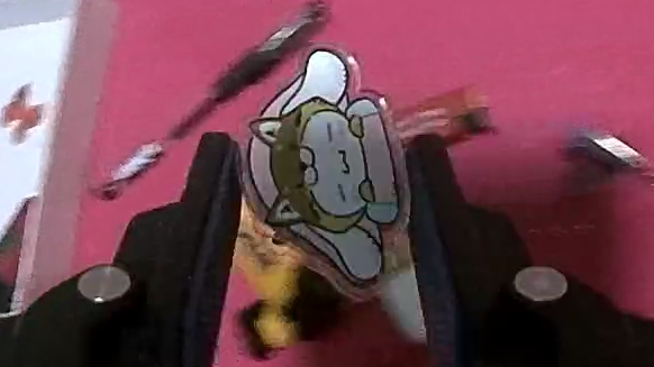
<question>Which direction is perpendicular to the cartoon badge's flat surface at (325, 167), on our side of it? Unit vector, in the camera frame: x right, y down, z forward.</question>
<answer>x=0.07, y=-0.25, z=-0.97</answer>
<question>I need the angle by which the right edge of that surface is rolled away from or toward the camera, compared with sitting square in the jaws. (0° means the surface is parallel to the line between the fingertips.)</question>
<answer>Away by 3°.</answer>
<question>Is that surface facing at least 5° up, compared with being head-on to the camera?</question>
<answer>Yes.</answer>
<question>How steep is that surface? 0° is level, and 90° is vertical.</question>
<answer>32°.</answer>
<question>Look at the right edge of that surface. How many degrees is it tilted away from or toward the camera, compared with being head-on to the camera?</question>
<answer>Away by 4°.</answer>
